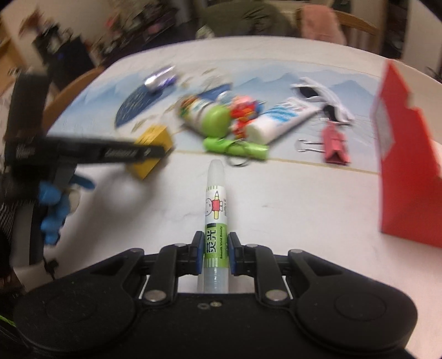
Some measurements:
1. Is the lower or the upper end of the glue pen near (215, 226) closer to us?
The lower end.
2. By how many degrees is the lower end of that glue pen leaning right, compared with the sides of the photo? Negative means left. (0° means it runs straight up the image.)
1
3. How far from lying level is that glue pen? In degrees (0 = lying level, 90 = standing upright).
5°.
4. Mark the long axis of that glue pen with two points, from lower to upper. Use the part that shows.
(216, 293) and (215, 159)
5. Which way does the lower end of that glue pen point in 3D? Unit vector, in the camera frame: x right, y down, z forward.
[0.02, 0.78, -0.62]
